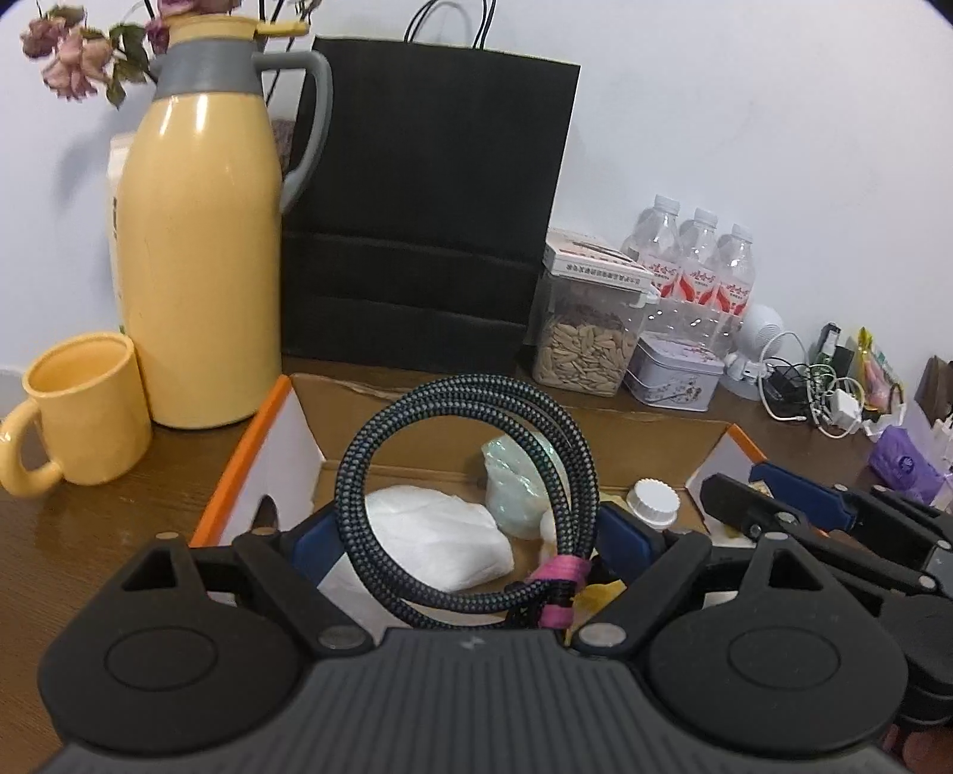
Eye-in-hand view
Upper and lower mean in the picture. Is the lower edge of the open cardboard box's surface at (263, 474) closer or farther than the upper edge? closer
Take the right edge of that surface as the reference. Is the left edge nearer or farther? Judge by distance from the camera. nearer
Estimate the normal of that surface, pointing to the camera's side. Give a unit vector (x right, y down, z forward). (0.99, -0.15, 0.01)
